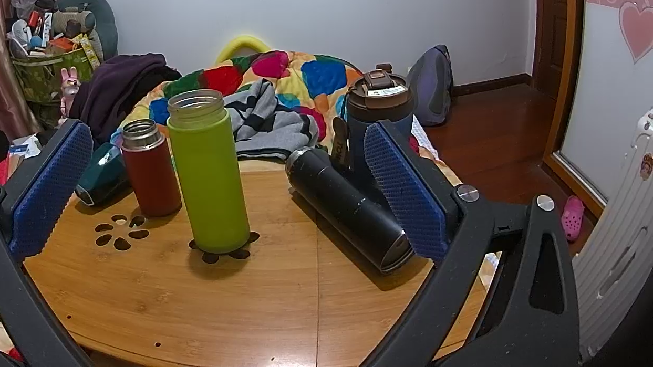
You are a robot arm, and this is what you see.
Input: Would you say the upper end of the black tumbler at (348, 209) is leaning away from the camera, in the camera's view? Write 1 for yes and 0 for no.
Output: 1
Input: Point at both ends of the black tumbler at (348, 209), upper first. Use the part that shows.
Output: (293, 152) and (403, 263)
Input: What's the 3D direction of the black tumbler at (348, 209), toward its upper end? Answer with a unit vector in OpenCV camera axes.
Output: [-0.51, -0.52, 0.68]
